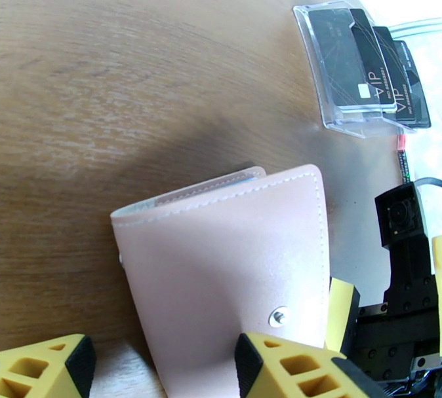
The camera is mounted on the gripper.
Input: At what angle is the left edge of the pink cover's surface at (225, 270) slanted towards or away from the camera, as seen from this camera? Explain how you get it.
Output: Normal (right, down, forward): (0.27, 0.10, -0.96)
Result: 18 degrees towards
